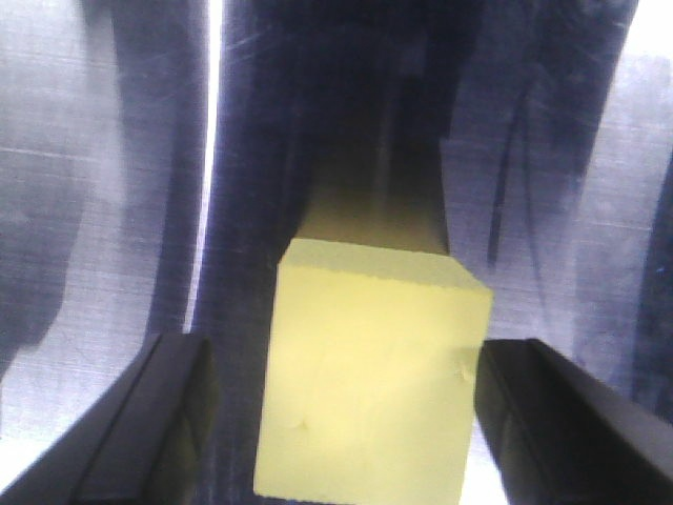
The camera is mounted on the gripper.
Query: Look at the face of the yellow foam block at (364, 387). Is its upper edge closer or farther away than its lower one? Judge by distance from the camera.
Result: Closer.
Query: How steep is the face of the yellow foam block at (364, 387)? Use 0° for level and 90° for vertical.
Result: 1 deg.
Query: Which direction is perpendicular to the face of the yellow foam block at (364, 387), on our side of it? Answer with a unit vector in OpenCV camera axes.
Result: (-0.04, 0.17, -0.99)
